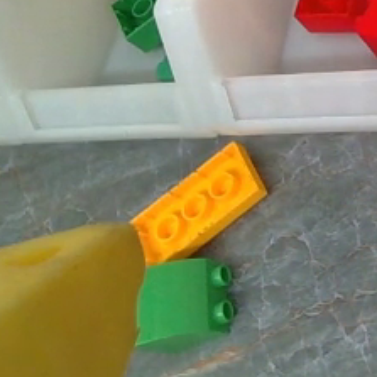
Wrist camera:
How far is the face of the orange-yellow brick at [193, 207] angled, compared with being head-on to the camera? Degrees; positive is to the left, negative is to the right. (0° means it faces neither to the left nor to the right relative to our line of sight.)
36
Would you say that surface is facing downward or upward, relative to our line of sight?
up
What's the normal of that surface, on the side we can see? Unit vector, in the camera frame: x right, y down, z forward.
[-0.57, -0.25, -0.78]
